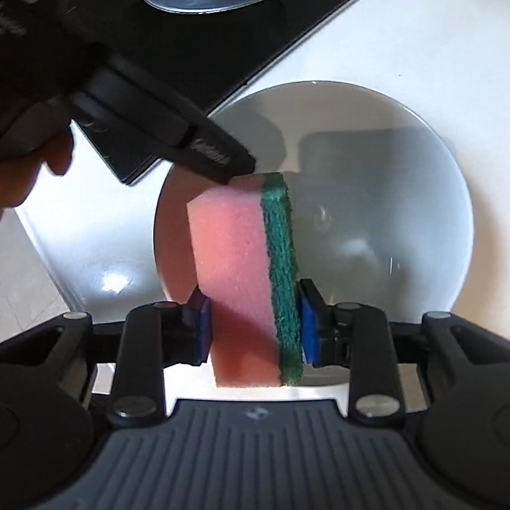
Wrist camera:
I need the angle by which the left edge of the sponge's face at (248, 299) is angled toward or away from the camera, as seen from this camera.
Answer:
away from the camera by 6 degrees
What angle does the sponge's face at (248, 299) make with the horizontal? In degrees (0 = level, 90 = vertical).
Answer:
25 degrees
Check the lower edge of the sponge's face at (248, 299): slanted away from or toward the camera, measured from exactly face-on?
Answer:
away from the camera
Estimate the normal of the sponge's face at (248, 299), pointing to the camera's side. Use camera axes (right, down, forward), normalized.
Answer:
[-0.09, 0.16, -0.98]
